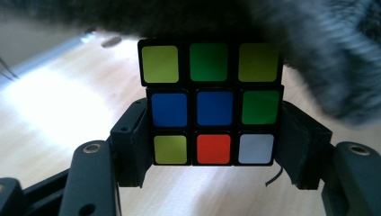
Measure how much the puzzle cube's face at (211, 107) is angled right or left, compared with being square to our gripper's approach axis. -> left by 4°
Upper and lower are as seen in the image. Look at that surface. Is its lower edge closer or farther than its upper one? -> farther
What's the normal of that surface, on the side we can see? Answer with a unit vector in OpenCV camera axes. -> x=-0.07, y=0.29, z=-0.95
